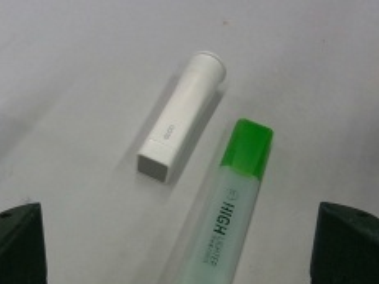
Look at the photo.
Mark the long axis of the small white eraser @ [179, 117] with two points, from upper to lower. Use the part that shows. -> [213, 53] and [148, 176]
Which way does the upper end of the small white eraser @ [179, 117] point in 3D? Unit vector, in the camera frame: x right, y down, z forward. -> (0.35, -0.72, 0.60)
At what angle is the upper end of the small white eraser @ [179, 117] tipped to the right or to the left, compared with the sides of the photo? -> 28 degrees right
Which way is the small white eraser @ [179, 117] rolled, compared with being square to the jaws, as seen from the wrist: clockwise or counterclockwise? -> CW
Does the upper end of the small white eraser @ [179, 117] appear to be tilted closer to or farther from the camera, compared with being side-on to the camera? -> farther
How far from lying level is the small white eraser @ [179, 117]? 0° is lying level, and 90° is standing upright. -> 3 degrees
